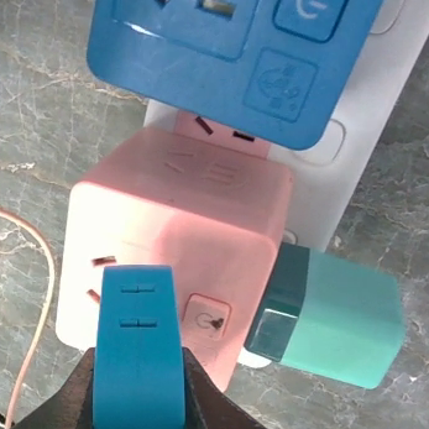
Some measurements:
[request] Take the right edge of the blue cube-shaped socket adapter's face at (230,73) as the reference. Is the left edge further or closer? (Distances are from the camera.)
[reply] Further.
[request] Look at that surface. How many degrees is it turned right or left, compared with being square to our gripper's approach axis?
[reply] Left by 18°.
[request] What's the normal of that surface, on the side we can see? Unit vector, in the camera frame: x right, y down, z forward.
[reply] (-0.19, 0.36, -0.91)
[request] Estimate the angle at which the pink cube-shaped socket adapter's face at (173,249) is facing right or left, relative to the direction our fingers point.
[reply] Left by 18°.
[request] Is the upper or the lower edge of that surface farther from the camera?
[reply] Lower.
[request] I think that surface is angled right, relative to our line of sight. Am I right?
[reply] No.
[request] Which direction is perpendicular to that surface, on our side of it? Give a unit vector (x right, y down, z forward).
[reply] (-0.18, 0.33, -0.92)
